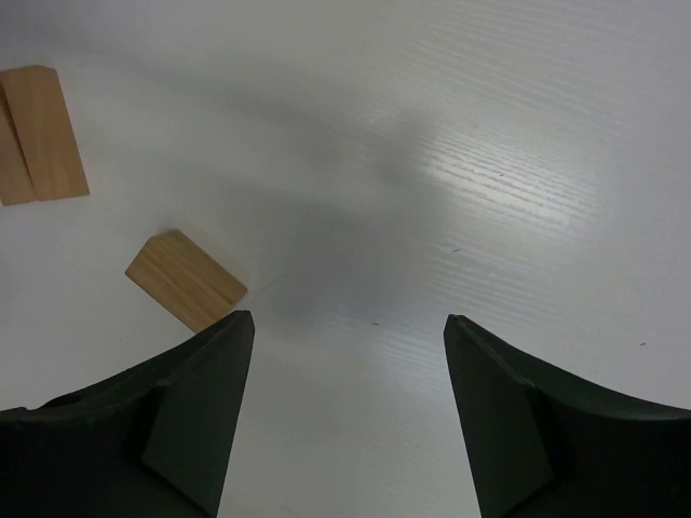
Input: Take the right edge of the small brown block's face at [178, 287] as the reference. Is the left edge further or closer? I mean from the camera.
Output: further
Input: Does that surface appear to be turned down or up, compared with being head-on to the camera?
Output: down
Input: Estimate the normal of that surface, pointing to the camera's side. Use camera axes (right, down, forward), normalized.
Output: x=-0.07, y=0.21, z=-0.98
